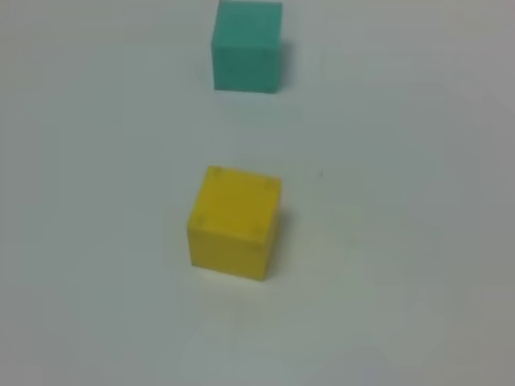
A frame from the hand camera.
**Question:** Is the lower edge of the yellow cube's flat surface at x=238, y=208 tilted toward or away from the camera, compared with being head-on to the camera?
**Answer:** toward the camera

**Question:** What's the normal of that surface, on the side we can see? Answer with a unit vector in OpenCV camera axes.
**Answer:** [0.01, -0.58, -0.81]

